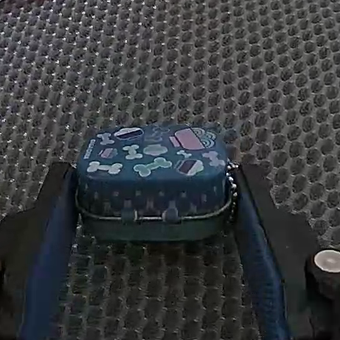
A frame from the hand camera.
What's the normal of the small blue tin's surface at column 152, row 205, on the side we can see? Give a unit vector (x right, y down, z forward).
x=-0.02, y=0.51, z=-0.86

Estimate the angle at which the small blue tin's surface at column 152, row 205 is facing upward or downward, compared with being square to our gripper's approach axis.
1 deg down.

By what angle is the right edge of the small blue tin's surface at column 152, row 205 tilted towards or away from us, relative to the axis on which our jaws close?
4 deg towards.

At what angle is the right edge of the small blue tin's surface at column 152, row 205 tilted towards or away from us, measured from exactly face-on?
4 deg towards.

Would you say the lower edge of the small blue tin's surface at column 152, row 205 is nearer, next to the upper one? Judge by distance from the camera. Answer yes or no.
No.

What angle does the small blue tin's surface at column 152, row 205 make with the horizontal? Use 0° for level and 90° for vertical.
58 deg.

